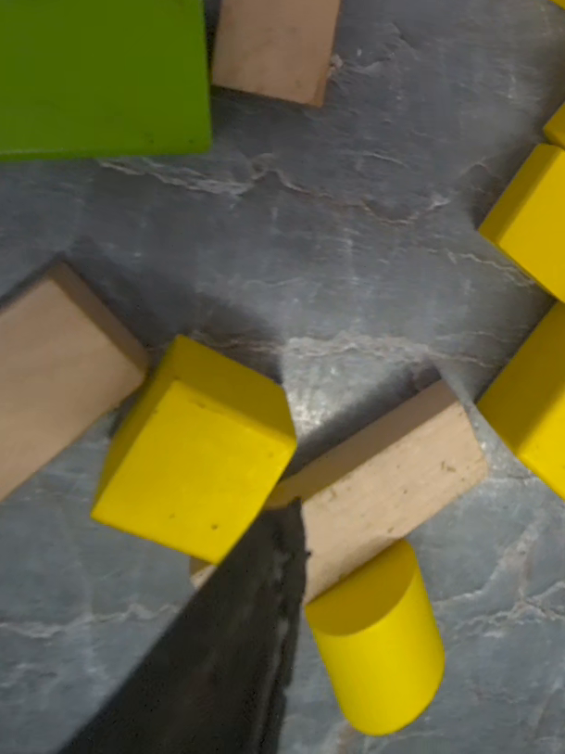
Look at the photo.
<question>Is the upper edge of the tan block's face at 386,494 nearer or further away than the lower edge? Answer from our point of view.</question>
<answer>Nearer.</answer>
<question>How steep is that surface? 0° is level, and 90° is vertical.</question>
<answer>1°.</answer>
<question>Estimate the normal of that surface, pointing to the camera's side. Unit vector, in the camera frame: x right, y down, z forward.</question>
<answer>[0.11, 0.39, -0.91]</answer>
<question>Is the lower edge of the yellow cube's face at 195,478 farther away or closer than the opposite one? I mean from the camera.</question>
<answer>Farther away.</answer>
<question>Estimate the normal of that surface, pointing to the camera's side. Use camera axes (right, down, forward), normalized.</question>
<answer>[0.12, 0.42, -0.90]</answer>
